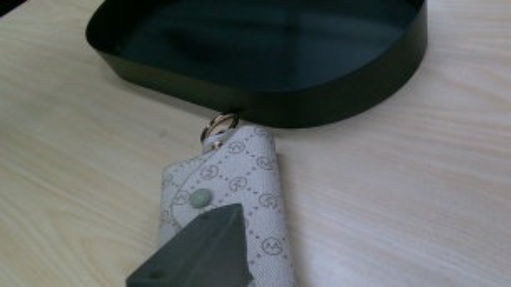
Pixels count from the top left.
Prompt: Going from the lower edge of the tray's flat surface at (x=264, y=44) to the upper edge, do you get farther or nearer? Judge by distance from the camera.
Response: Farther

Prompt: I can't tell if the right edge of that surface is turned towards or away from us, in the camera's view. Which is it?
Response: Towards

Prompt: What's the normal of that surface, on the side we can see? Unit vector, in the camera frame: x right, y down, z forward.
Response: x=-0.41, y=-0.64, z=-0.65

